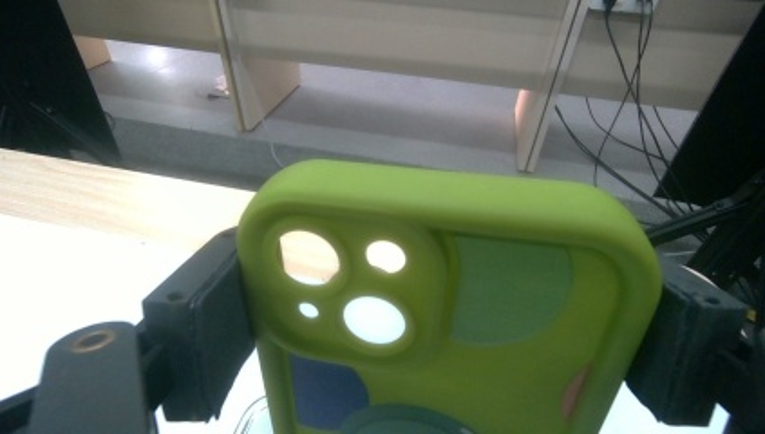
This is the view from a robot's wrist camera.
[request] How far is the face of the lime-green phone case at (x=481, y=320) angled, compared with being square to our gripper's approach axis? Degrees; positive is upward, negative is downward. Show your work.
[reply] Normal (right, down, forward): (-0.17, 0.39, -0.91)
Fingers: (-0.01, -0.31, 0.95)
Result: -5
